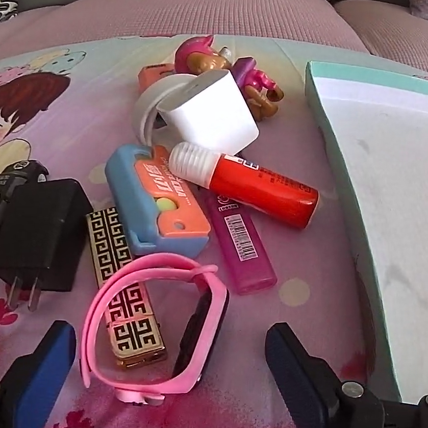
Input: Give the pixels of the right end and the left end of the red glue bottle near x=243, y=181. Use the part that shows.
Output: x=313, y=213 and x=171, y=152
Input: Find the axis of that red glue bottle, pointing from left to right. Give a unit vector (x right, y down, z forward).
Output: (0.90, 0.40, -0.19)
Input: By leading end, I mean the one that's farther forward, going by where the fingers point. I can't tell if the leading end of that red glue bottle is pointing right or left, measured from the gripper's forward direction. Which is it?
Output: left
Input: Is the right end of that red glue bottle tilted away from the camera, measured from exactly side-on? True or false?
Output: false
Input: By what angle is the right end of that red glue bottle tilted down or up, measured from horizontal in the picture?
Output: down by 23 degrees
